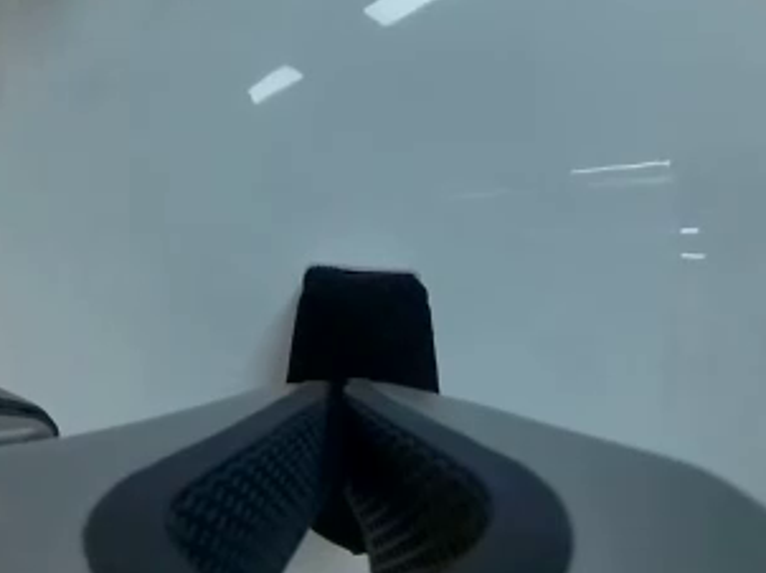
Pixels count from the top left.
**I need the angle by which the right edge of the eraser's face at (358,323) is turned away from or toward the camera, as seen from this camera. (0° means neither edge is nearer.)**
2 degrees away

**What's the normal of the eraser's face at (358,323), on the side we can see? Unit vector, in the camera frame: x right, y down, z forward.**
x=0.09, y=-0.22, z=-0.97

